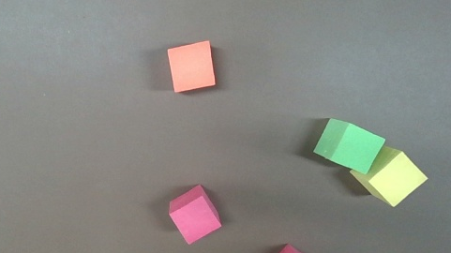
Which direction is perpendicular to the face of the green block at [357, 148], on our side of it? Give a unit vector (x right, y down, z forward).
[0.14, 0.13, -0.98]
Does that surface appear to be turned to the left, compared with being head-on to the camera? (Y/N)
N
